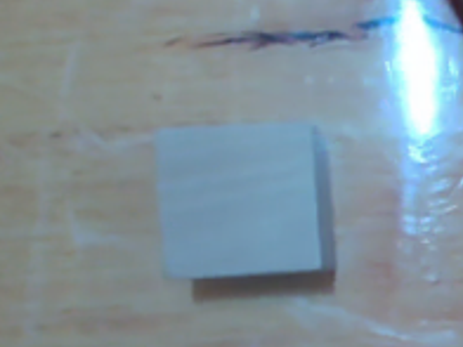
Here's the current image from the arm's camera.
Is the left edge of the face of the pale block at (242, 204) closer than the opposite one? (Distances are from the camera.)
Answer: No
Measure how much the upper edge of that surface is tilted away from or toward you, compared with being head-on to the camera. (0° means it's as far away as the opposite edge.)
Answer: 2° away from me
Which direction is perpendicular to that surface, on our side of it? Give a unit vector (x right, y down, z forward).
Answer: [-0.20, -0.07, -0.98]
